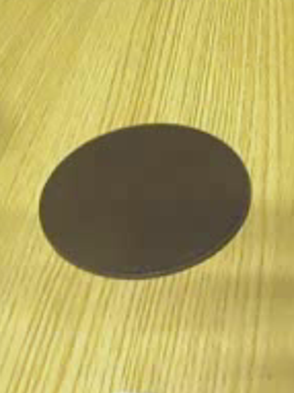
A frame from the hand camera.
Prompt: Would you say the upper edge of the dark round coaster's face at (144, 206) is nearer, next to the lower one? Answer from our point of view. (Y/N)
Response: N

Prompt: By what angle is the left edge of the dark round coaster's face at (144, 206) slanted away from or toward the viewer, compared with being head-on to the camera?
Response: 10° away

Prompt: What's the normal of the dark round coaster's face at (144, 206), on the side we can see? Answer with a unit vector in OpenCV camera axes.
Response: x=-0.13, y=-0.66, z=-0.74

